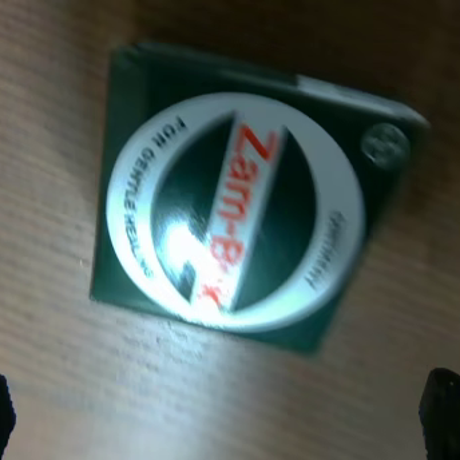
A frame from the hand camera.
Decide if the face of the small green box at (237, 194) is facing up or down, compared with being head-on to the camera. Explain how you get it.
Normal (right, down, forward): x=-0.05, y=0.40, z=-0.91
Result: Down.
